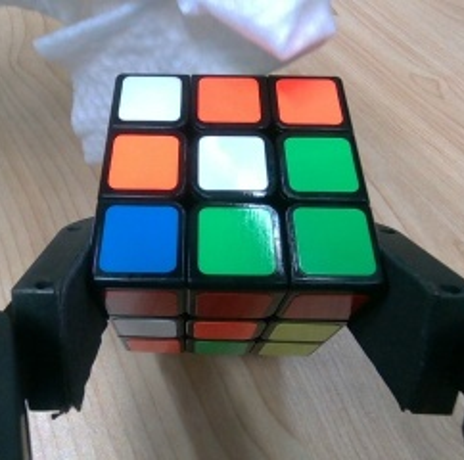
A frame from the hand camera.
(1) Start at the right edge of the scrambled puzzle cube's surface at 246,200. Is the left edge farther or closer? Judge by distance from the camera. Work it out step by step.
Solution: Normal (right, down, forward): (0.10, -0.47, -0.88)
Result: Closer.
